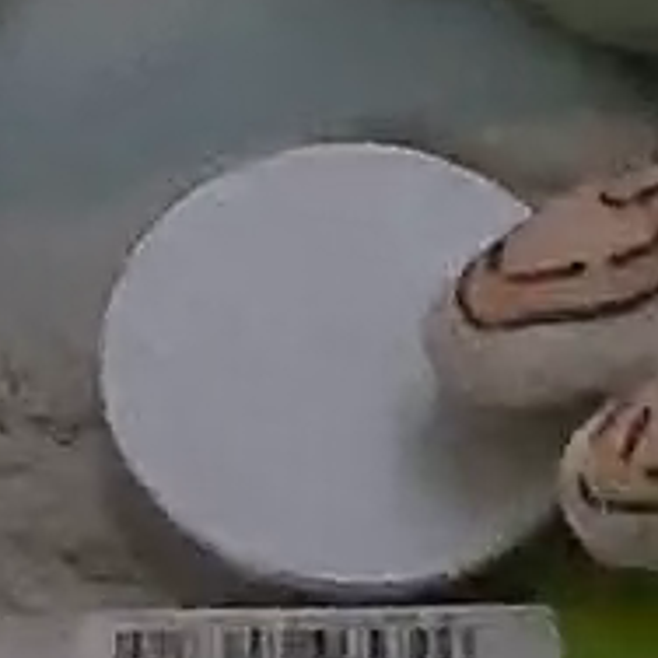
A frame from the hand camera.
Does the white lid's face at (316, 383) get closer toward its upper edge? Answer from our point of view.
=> no
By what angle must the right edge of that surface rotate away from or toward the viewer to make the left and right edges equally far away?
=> turn it 1° toward the viewer
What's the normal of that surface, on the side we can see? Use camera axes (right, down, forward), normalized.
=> [0.01, -0.51, -0.86]
